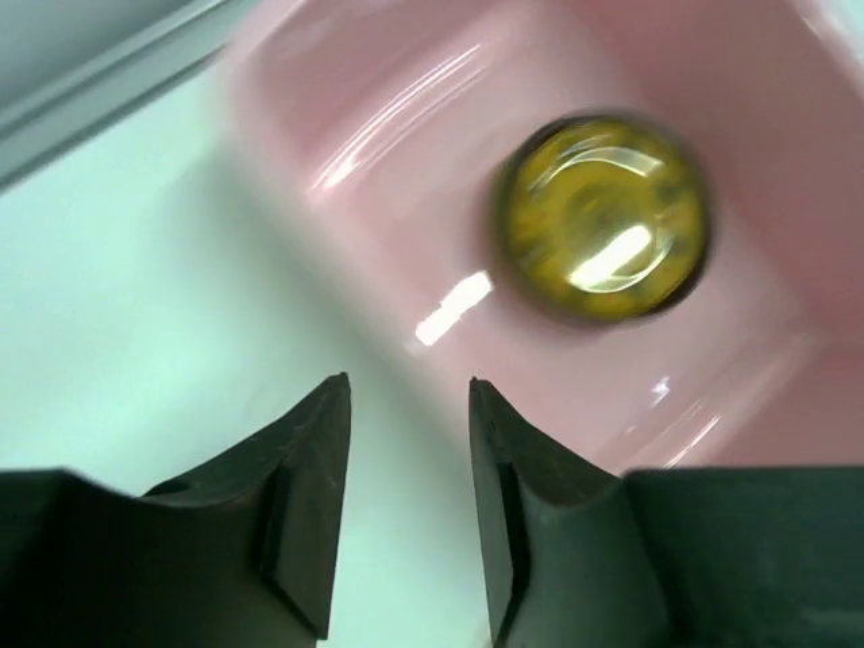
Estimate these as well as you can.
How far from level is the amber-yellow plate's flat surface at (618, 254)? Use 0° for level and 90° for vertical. 5 deg
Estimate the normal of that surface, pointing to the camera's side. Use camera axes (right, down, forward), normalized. (0.06, -0.06, -1.00)
